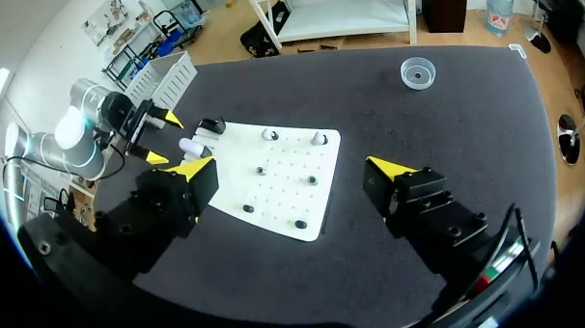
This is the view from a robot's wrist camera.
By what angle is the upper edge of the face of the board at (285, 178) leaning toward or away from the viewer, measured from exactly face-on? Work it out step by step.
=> Normal (right, down, forward): [-0.37, -0.34, -0.86]
Result: 18 deg away from the viewer.
